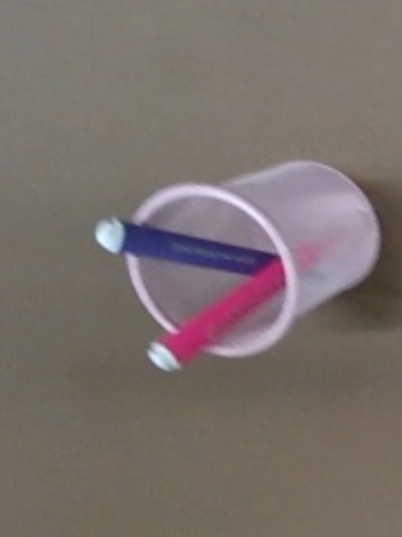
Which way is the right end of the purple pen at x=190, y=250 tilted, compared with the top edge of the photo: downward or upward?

Down

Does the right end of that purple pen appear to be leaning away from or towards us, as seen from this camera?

Away

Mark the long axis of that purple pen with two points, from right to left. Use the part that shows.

x=276, y=265 and x=95, y=233

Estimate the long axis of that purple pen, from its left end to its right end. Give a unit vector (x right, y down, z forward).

(0.84, 0.15, 0.52)

